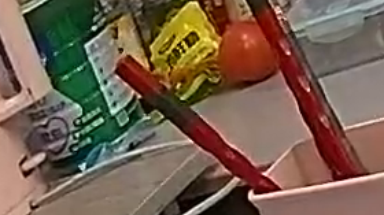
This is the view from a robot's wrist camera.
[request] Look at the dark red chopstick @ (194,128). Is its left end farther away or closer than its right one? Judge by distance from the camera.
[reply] Closer.
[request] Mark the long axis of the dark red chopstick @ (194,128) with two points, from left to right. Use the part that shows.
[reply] (117,61) and (274,195)
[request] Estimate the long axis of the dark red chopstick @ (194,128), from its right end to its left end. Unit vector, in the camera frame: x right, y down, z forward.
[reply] (-0.76, -0.63, -0.16)
